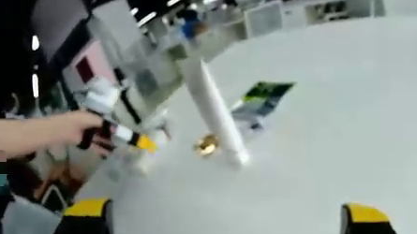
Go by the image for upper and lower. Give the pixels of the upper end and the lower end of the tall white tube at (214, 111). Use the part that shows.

(186, 57) and (244, 165)

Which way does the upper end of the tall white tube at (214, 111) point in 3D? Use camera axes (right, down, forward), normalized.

x=-0.45, y=-0.79, z=-0.41

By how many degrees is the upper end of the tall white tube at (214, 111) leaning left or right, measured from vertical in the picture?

Left by 28°

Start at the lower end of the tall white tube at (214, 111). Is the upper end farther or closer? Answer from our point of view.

Closer

